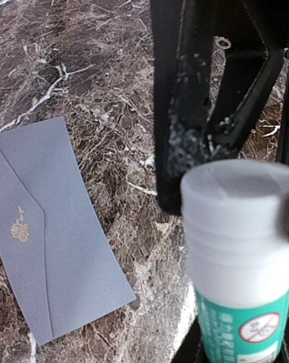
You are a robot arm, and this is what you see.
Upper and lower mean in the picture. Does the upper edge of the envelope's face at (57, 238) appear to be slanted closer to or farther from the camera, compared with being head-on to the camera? farther from the camera
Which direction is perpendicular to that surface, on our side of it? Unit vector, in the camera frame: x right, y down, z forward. x=0.20, y=-0.42, z=-0.89
